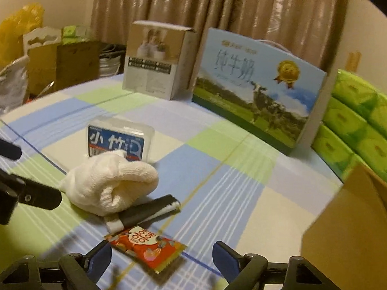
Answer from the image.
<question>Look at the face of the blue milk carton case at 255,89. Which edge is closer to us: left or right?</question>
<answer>right</answer>
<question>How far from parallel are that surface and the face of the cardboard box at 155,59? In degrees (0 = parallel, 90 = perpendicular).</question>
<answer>24 deg</answer>
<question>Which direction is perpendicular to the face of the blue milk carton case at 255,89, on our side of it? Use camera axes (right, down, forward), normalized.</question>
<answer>[-0.58, 0.25, -0.77]</answer>
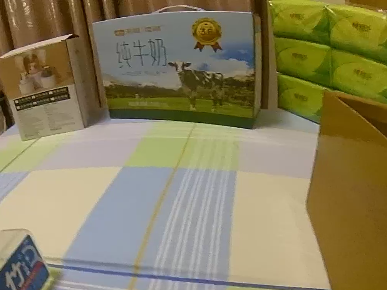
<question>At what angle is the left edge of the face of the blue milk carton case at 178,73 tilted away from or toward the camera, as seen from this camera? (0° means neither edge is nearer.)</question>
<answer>19 deg away</answer>
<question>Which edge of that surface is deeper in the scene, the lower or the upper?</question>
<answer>lower</answer>
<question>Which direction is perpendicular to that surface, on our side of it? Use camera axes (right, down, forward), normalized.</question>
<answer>[-0.29, 0.38, -0.88]</answer>
